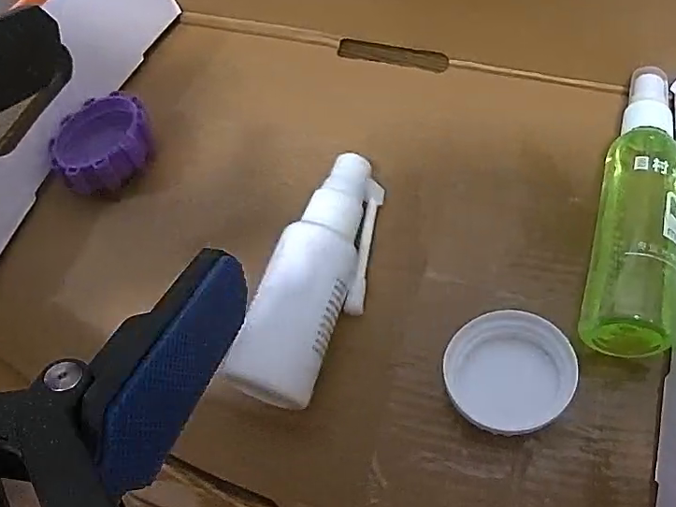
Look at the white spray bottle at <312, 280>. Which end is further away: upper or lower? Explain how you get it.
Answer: Ends: upper <366, 158>; lower <261, 401>
Axis, lower to upper (right, down, forward): x=0.34, y=-0.79, z=0.51
Result: the upper end
